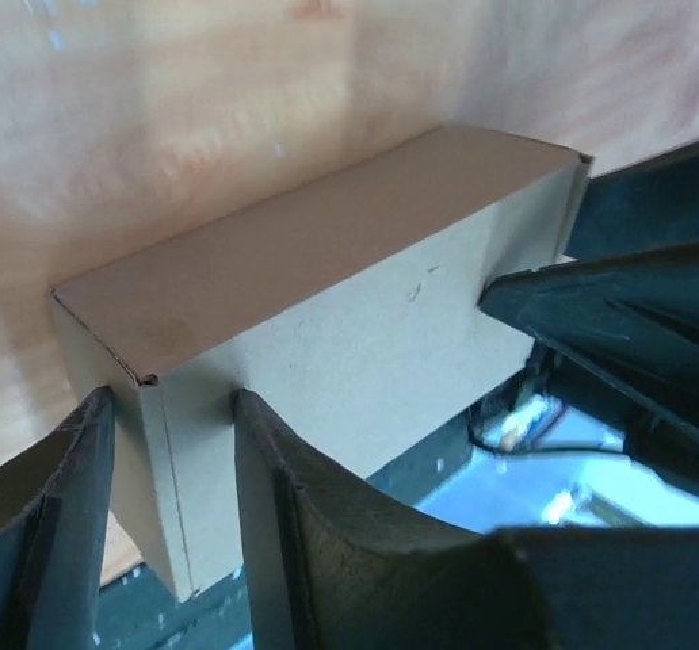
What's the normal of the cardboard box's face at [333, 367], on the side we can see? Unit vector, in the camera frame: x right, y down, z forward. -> [0.73, 0.41, -0.55]
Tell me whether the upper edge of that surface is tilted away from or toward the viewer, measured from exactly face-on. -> Toward
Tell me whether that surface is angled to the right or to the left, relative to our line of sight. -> Right
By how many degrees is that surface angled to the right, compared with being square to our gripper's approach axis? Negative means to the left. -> 35
